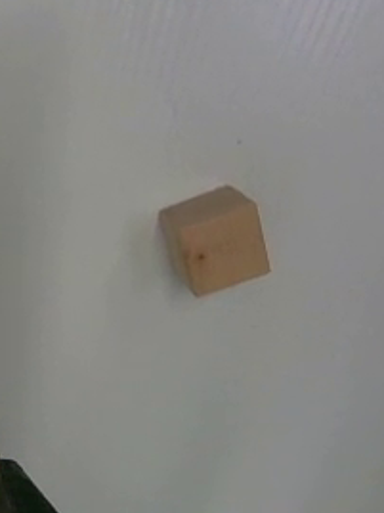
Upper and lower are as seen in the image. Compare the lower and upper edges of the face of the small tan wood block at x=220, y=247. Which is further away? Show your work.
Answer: Normal (right, down, forward): x=0.25, y=0.28, z=-0.93
Result: Lower.
